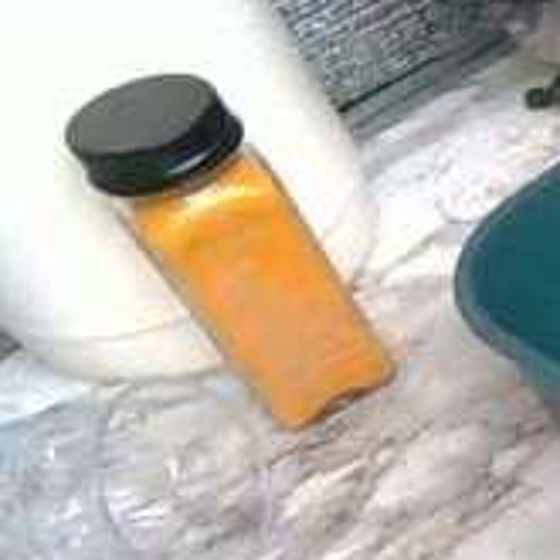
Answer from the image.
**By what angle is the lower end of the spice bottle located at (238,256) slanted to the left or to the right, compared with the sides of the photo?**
Right by 35 degrees.

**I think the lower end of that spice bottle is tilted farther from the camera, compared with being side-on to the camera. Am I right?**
Yes.

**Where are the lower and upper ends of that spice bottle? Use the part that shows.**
(343,406) and (118,87)

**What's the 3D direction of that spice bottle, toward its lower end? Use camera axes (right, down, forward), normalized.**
x=0.45, y=0.78, z=0.44

